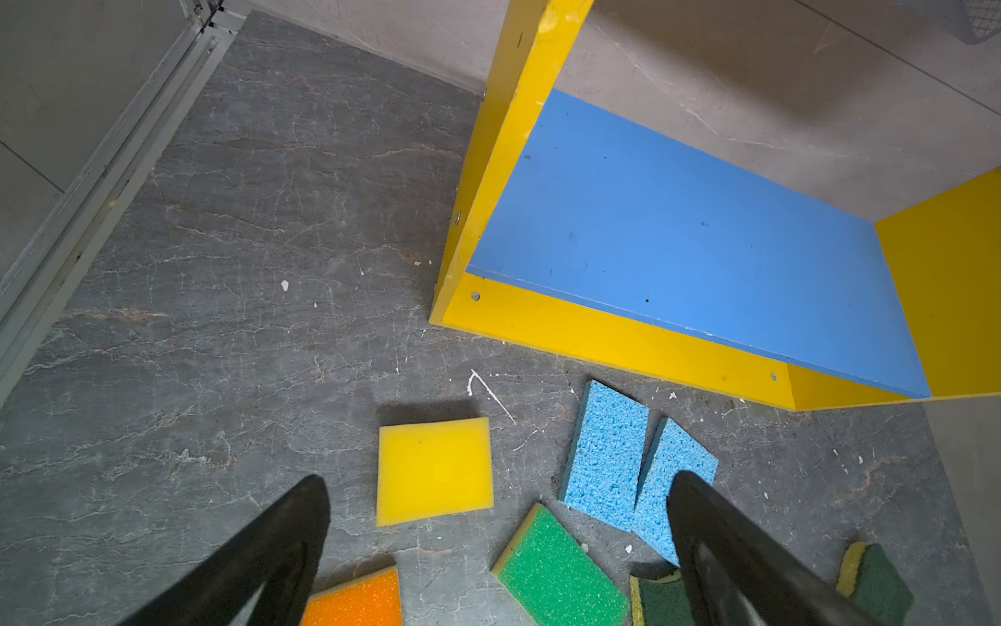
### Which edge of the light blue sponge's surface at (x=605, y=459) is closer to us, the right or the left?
the left edge

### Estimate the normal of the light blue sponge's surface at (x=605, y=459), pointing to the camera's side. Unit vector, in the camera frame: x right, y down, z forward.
[0.30, -0.31, -0.90]

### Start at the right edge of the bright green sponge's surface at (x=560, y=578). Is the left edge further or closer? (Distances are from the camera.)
closer

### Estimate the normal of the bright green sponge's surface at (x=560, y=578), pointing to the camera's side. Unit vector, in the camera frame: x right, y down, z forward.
[0.31, -0.33, -0.89]

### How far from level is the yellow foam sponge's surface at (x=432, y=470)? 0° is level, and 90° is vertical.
1°

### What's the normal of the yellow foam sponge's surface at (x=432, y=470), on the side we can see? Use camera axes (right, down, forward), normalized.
[0.31, -0.30, -0.90]

